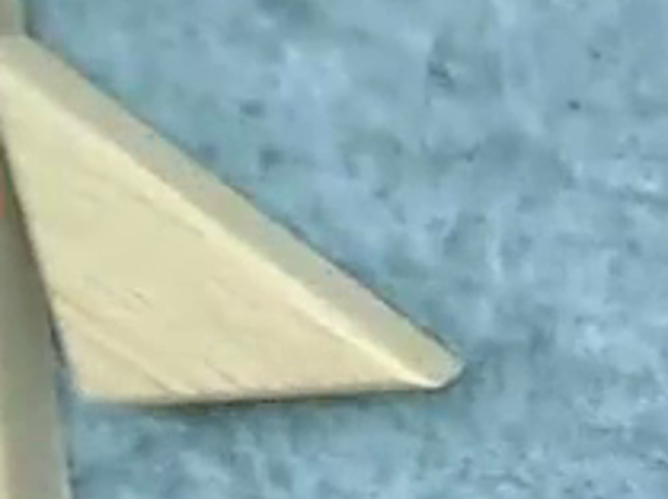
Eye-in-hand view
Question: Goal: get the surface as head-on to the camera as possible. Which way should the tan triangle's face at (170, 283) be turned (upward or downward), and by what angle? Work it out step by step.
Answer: Normal (right, down, forward): (-0.42, 0.23, -0.88)
Result: Turn it up by 17°.

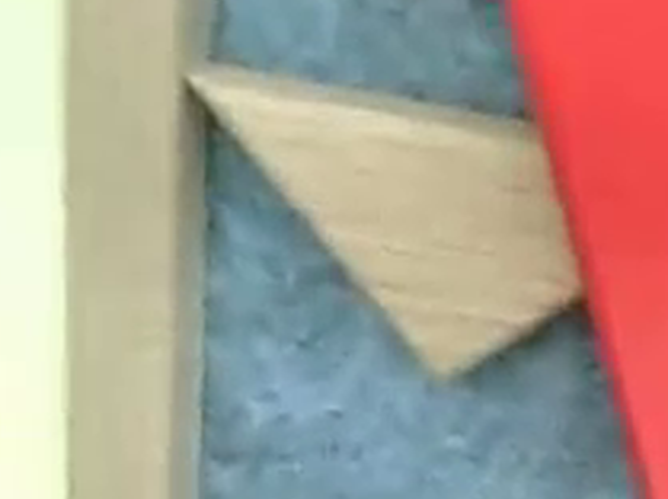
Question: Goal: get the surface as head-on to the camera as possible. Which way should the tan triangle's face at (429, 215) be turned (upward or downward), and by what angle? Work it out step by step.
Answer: Normal (right, down, forward): (-0.23, 0.39, -0.89)
Result: Turn it up by 22°.

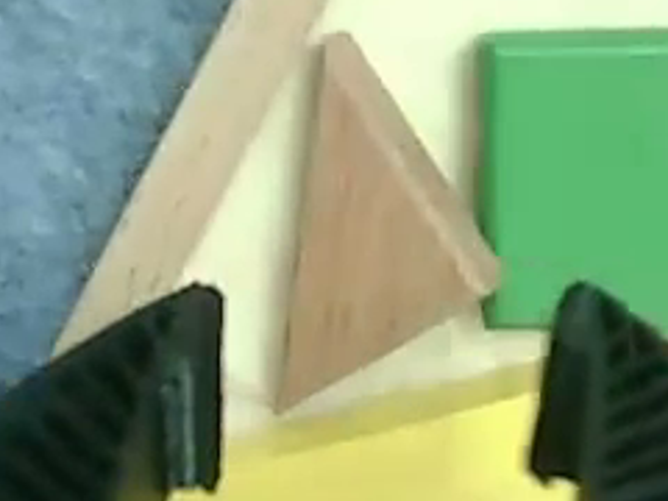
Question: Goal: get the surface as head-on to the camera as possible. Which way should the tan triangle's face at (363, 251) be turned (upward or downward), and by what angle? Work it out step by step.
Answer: Normal (right, down, forward): (-0.60, 0.26, -0.76)
Result: Turn it up by 19°.

